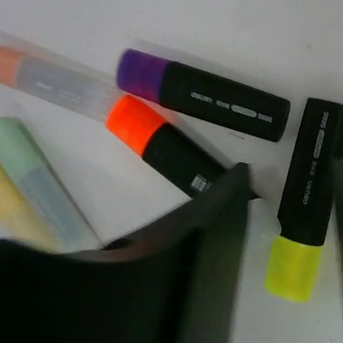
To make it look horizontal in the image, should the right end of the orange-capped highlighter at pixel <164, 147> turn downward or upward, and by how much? turn it 39 deg up
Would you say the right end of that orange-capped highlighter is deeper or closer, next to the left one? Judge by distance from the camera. closer
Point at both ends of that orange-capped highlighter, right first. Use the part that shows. <212, 187> and <113, 106>
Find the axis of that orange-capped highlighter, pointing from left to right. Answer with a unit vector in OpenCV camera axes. x=0.71, y=0.61, z=-0.35
